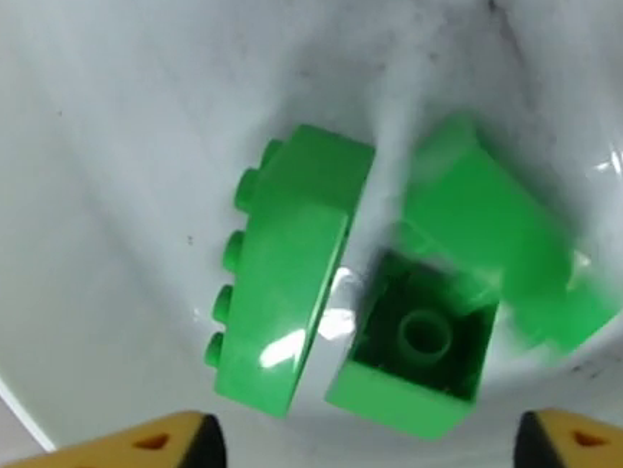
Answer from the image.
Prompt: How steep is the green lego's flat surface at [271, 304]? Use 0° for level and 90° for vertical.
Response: 3°.

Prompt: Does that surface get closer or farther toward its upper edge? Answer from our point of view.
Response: Closer.

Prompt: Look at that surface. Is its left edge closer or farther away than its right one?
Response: Farther away.

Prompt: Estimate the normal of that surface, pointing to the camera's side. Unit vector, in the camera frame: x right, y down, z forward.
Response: (-0.28, 0.44, -0.85)

